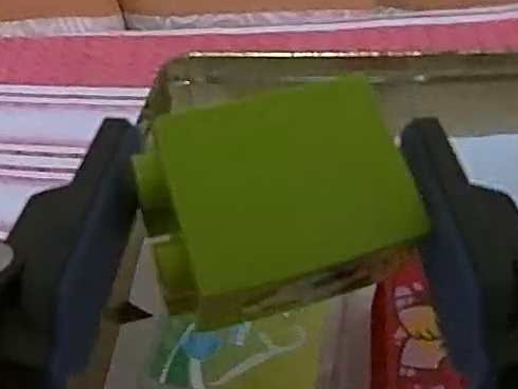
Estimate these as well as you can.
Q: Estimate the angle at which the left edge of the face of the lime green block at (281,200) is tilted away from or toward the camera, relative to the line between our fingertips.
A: Toward the camera by 3°
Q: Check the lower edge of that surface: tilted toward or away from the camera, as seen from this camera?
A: Toward the camera
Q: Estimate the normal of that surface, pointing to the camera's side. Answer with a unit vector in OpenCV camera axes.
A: x=0.05, y=-0.38, z=-0.92
